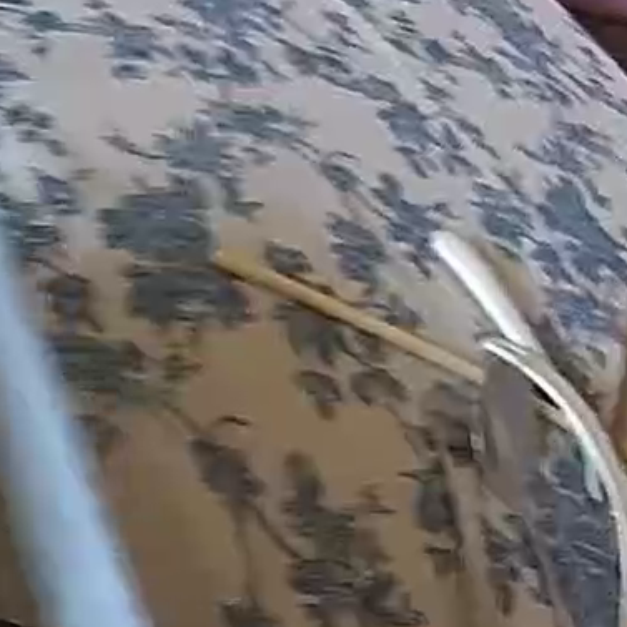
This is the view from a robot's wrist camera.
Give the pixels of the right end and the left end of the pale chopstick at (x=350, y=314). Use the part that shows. (x=482, y=376) and (x=215, y=255)
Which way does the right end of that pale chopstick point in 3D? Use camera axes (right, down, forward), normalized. [0.89, 0.38, 0.25]
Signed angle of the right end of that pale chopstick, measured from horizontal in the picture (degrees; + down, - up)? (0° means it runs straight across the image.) 24
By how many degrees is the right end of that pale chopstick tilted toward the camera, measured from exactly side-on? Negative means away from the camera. -17
